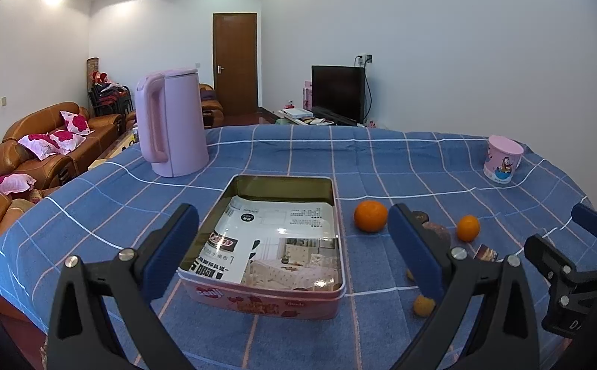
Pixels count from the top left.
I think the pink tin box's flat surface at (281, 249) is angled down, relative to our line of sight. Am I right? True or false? false
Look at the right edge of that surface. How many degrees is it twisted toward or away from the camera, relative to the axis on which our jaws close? 0 degrees
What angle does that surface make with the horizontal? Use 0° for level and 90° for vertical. 1 degree
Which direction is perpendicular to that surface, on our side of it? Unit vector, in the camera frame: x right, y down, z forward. (0.02, -0.87, -0.50)
